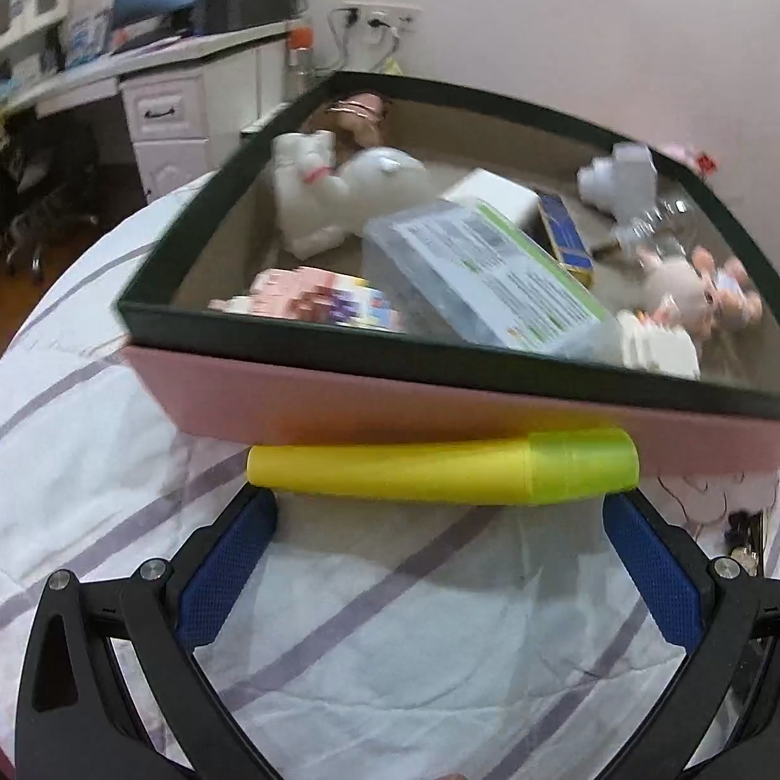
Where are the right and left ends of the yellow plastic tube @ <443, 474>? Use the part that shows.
<640, 461> and <246, 468>
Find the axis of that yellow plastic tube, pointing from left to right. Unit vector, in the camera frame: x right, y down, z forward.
(0.97, -0.04, -0.22)
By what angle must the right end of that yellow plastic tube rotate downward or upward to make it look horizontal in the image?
Turn it 1 degree downward.
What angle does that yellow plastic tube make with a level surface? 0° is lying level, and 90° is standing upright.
18 degrees.
